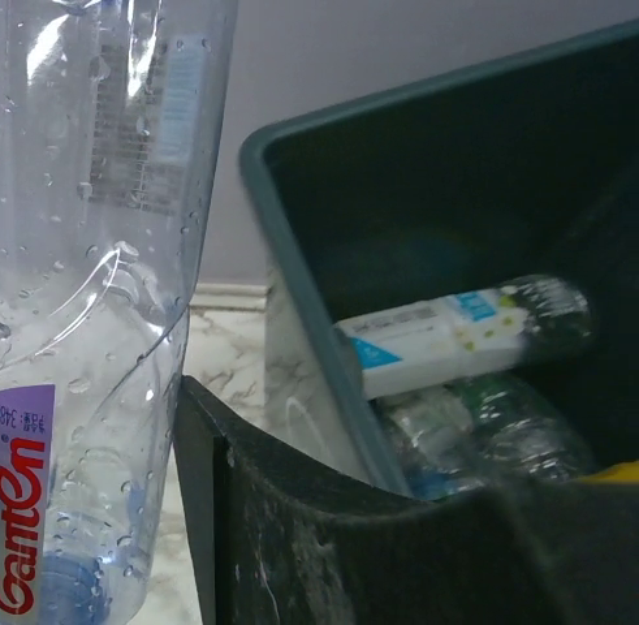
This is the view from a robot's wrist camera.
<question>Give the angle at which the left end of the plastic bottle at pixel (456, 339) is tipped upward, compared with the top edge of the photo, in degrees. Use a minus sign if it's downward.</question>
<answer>-14</answer>
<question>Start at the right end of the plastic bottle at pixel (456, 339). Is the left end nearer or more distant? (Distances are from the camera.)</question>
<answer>nearer</answer>
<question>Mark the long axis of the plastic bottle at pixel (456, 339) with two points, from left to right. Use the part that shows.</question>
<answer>(346, 366) and (590, 306)</answer>
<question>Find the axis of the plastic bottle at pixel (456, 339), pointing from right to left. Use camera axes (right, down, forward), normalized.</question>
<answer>[-0.91, 0.24, -0.34]</answer>
